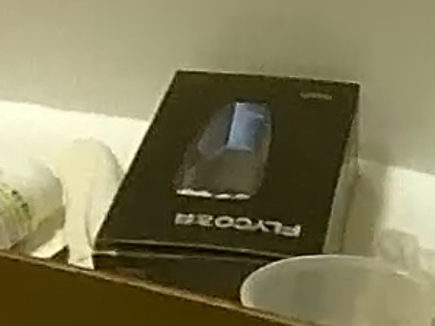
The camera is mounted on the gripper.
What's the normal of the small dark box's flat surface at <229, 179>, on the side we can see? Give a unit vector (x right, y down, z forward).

x=-0.04, y=-0.83, z=-0.55

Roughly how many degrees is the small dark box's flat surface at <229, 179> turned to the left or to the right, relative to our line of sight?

Left by 4°

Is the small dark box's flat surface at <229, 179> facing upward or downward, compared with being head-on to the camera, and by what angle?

Up by 56°

